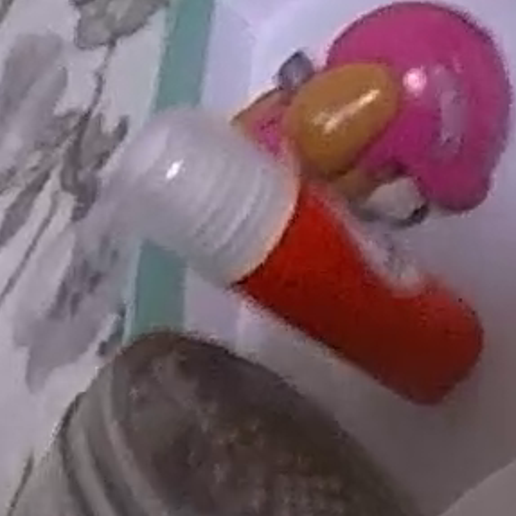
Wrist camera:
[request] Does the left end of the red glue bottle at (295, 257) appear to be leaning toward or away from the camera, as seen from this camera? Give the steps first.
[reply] Ends: left (132, 132); right (463, 381)
Axis, right to left (right, down, forward): [-0.70, -0.50, -0.51]
Result: toward the camera
